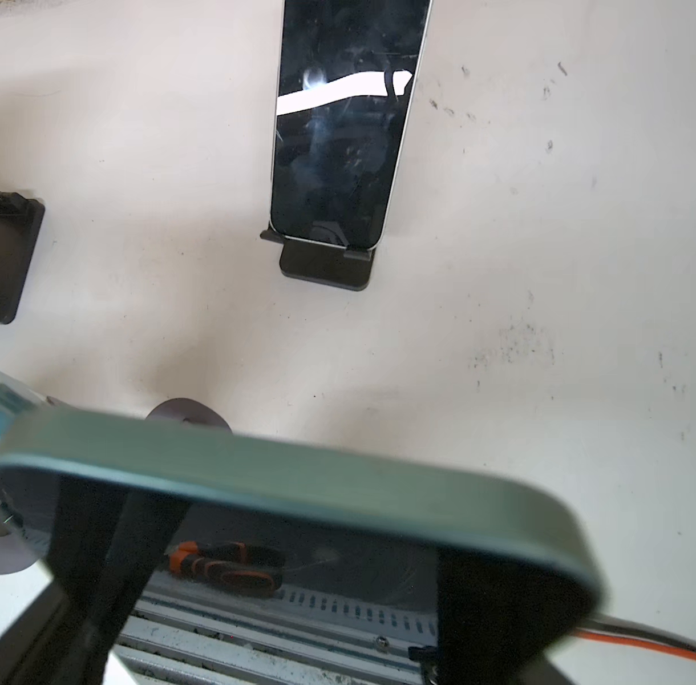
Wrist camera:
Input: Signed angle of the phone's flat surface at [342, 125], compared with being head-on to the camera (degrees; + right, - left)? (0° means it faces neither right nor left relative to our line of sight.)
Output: -5
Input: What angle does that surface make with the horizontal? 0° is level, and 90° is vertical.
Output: 50 degrees
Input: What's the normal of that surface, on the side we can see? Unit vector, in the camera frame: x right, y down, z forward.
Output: (-0.08, 0.56, -0.82)
